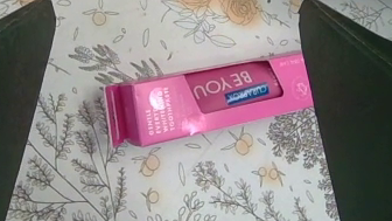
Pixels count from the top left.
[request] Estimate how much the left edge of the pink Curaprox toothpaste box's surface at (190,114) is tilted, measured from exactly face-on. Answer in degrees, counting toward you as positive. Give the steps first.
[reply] Normal (right, down, forward): (0.38, 0.00, -0.93)
Result: 21
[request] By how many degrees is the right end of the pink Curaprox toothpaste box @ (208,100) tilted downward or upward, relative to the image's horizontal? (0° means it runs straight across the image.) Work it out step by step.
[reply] Ends: right (307,77); left (107,122)
Result: 13 degrees up
